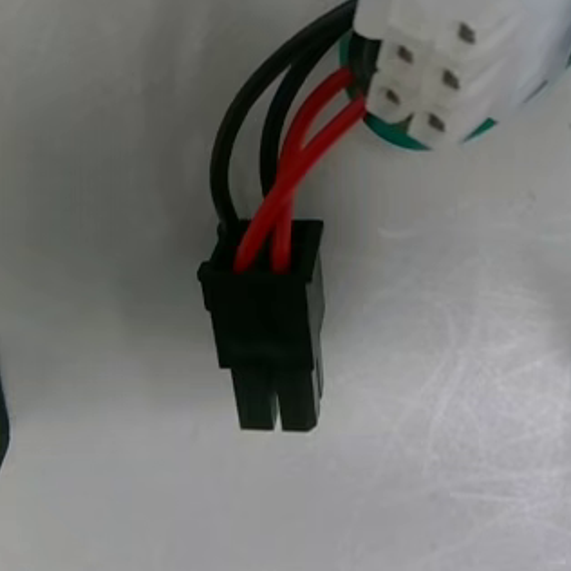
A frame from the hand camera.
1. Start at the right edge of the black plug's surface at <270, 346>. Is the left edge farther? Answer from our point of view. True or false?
true
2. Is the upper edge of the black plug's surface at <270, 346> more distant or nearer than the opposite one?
nearer
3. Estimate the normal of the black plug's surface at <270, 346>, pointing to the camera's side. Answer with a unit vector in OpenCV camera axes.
x=-0.10, y=0.62, z=-0.78
